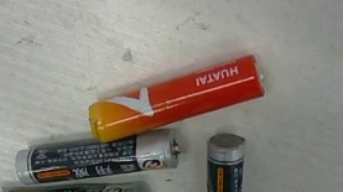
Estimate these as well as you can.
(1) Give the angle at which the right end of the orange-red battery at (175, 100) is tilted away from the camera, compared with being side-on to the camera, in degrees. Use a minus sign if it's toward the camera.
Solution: -14
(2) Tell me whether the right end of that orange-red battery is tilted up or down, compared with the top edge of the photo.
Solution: up
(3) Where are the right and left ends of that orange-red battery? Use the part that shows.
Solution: (261, 74) and (89, 126)
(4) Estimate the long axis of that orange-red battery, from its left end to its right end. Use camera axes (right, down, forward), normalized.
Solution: x=0.93, y=-0.29, z=-0.23
